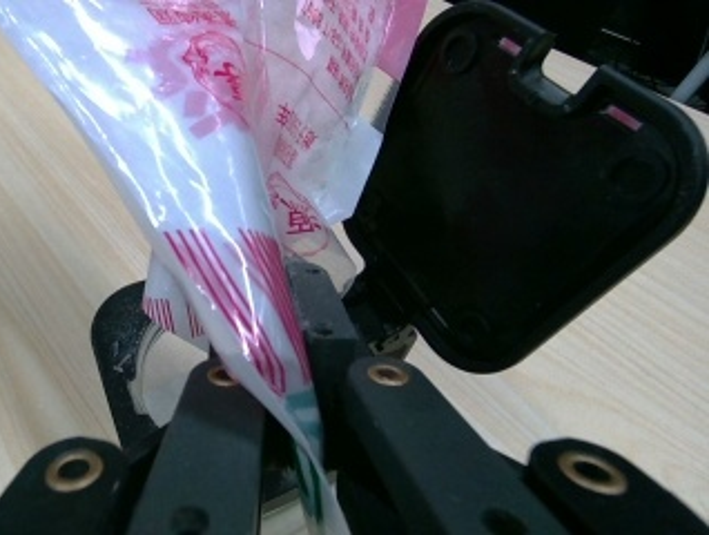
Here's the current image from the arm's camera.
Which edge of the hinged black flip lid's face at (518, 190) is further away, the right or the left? Left.
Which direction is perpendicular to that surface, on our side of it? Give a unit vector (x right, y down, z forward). [-0.72, 0.19, -0.67]
